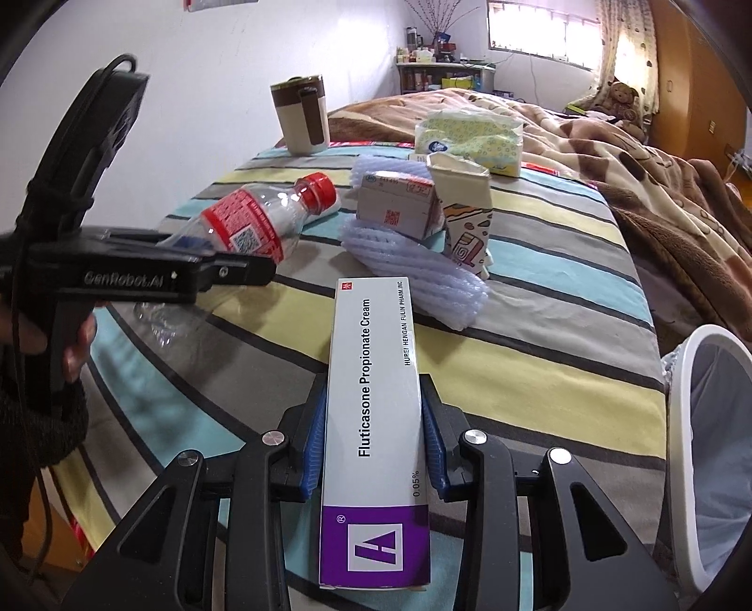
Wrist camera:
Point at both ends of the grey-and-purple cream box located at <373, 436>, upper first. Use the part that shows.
<371, 277> and <375, 589>

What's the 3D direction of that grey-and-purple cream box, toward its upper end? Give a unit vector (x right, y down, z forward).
x=-0.02, y=-0.74, z=0.67

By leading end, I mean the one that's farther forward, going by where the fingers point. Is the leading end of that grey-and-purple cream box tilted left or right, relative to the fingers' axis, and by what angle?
left by 1 degree

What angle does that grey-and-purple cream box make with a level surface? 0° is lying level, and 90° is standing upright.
1 degree

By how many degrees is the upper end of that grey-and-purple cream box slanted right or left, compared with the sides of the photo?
left by 1 degree

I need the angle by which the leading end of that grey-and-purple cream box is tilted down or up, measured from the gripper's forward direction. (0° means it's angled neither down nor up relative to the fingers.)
up by 34 degrees

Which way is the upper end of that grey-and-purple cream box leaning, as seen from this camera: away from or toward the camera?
away

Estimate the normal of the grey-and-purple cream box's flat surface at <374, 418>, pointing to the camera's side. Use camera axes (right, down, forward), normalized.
x=-0.05, y=-0.66, z=-0.75

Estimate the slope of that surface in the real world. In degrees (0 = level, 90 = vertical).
2 degrees

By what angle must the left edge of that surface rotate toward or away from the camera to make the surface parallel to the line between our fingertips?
turn it toward the camera by 4 degrees

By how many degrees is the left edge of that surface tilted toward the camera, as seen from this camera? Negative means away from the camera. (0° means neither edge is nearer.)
-3

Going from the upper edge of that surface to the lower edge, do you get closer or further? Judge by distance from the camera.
closer

